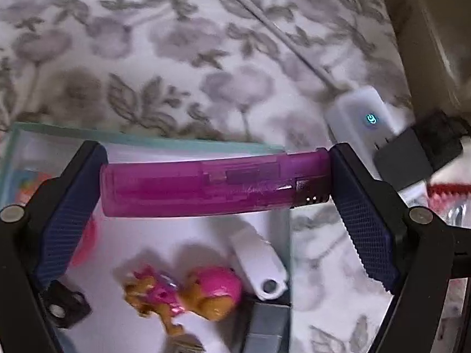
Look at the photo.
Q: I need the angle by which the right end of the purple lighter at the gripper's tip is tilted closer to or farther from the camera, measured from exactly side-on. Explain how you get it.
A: Ends: right <331, 174>; left <100, 191>
Axis, left to right (right, down, forward): x=0.99, y=-0.08, z=0.10
Result: 3 deg farther from the camera
